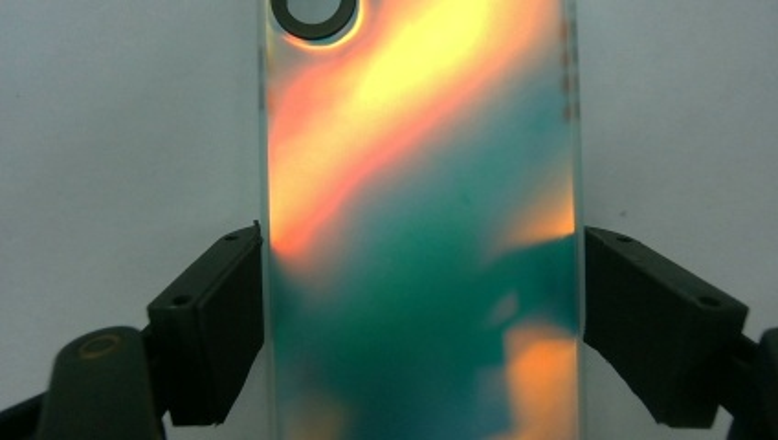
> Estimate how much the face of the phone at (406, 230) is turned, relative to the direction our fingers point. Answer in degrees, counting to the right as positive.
1
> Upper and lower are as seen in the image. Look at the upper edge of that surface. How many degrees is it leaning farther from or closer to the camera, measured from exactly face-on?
Closer to the camera by 2°
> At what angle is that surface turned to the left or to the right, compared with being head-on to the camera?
To the right by 3°
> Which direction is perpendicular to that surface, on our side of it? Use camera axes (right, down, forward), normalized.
x=0.01, y=0.01, z=-1.00
